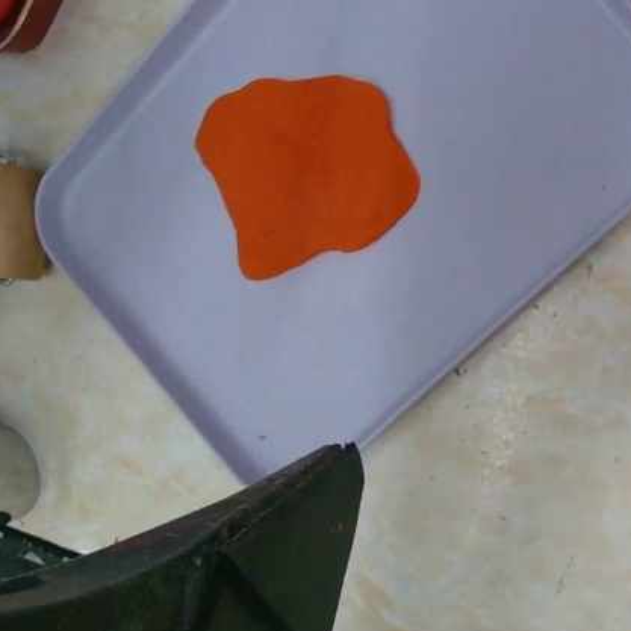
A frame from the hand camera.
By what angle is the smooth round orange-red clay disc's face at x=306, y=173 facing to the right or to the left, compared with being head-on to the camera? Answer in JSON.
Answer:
{"direction": "left", "degrees": 31}
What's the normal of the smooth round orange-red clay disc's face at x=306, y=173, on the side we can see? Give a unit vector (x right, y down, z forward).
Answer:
x=-0.51, y=0.06, z=-0.86
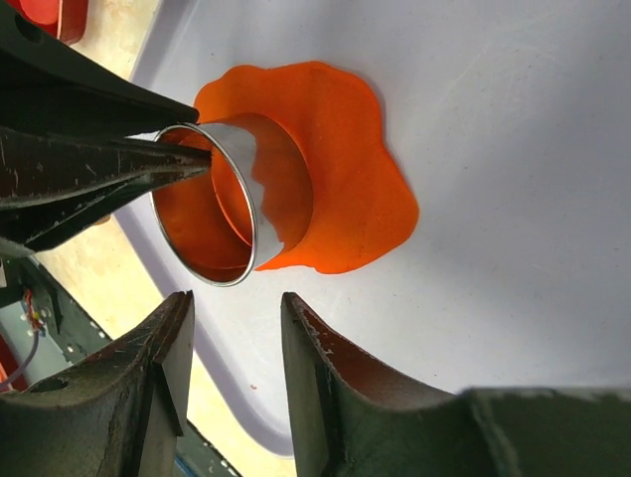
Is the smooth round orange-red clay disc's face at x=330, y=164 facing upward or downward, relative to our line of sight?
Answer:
Down
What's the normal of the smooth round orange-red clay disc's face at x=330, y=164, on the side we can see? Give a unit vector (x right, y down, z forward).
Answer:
x=-0.58, y=0.32, z=-0.75
